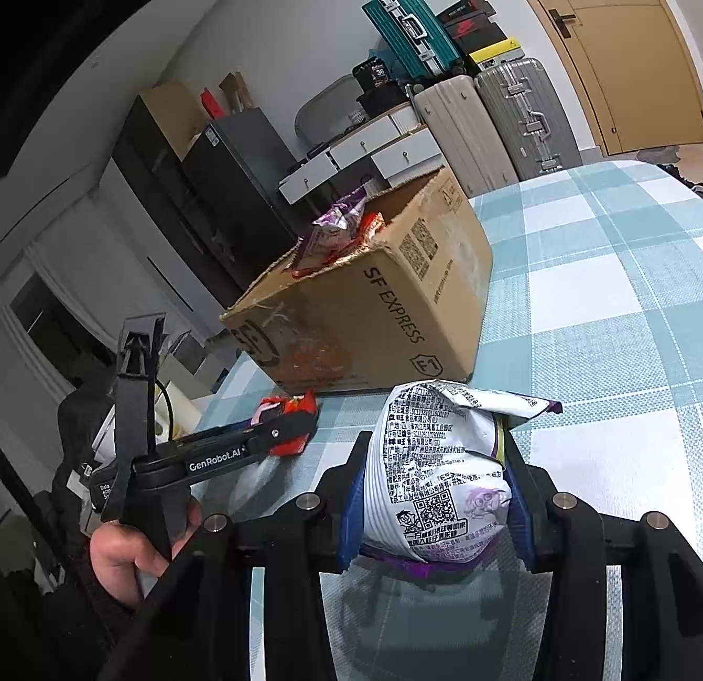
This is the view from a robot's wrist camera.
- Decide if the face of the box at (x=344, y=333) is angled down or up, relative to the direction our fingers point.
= Down
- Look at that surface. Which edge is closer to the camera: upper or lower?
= Upper
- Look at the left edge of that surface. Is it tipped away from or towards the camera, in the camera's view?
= Away
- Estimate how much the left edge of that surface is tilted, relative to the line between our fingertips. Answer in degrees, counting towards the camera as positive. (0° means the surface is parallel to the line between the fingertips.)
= -16
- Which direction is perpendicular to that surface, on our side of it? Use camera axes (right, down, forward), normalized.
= (-0.43, 0.70, -0.57)
